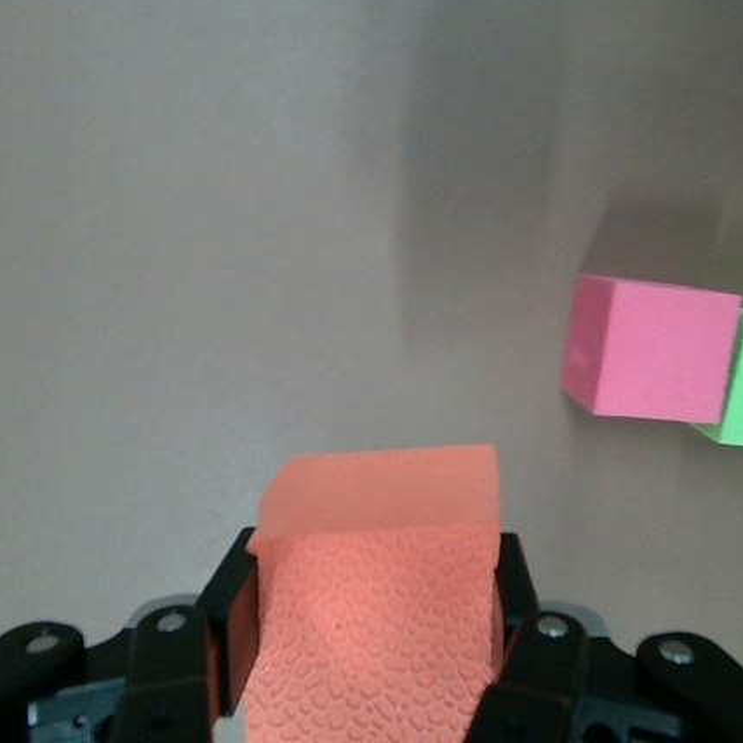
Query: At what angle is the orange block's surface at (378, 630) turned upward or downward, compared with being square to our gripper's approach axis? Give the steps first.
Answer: Normal (right, down, forward): (-0.14, 0.07, -0.99)
Fingers: (0.07, -0.14, 0.99)
Result: Up by 4 degrees
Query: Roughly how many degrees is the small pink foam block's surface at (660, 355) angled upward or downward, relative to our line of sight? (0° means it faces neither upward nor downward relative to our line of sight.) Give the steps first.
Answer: Normal (right, down, forward): (-0.02, 0.21, -0.98)
Result: Down by 12 degrees
